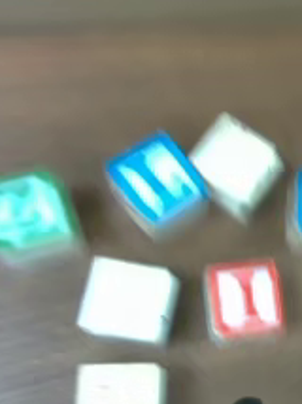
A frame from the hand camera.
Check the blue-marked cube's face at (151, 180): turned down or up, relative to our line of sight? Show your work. Normal (right, down, forward): [-0.03, -0.29, -0.96]
Result: up
